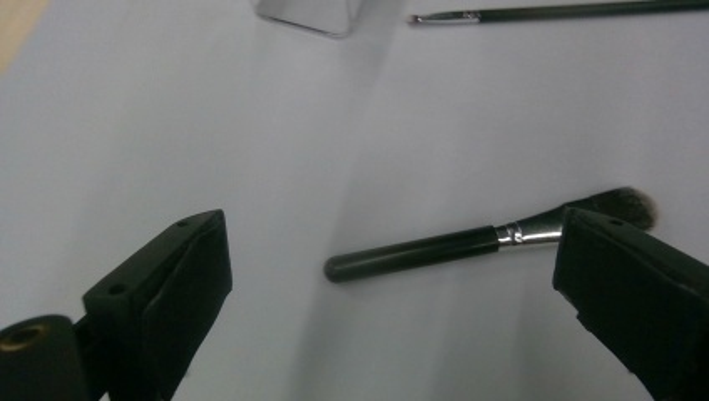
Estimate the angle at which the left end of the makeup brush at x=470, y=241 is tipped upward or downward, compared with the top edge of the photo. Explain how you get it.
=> Ends: left x=325, y=277; right x=650, y=196
Result: 14° down
